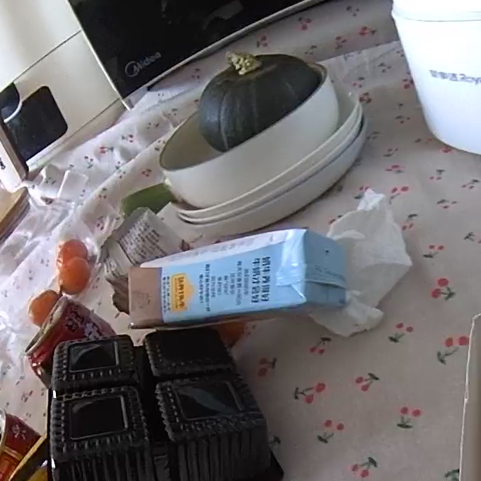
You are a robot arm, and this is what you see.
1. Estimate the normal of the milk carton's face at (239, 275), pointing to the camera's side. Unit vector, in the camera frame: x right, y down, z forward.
(-0.52, -0.21, -0.83)
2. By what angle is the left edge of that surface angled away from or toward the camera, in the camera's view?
32 deg away from the camera.
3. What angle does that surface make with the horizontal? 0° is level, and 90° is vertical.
39 deg.
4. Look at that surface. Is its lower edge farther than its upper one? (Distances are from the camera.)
No.
